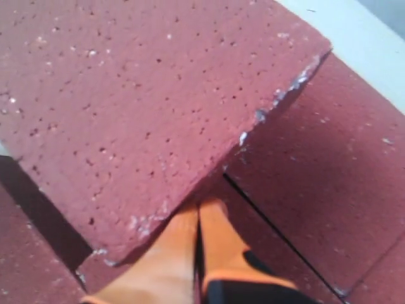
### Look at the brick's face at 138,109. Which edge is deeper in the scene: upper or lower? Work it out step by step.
Normal (right, down, forward): (-0.02, -0.17, -0.99)
Result: Upper

